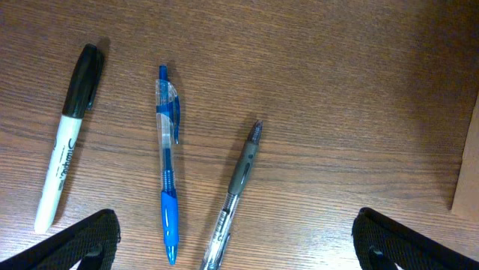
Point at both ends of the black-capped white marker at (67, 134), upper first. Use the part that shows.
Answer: (92, 45) and (40, 232)
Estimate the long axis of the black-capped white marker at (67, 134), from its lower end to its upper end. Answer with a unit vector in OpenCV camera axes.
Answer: x=0.31, y=-0.95, z=-0.06
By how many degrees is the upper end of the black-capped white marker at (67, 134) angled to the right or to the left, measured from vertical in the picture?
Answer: right by 16 deg
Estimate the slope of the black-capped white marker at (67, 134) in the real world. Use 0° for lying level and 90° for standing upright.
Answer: 1 deg
